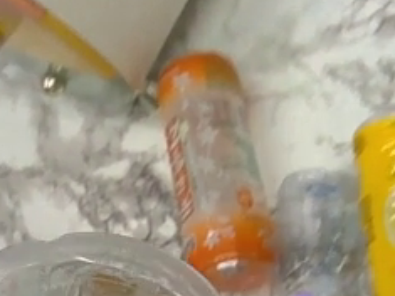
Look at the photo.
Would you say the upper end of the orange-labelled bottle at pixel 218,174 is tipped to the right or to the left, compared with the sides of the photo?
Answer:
left
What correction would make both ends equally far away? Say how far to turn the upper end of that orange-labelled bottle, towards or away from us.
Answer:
turn it towards us by 33°
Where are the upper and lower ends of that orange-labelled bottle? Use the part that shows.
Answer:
196,52 and 238,293
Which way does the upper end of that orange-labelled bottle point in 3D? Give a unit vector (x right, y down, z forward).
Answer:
x=-0.14, y=-0.82, z=0.56
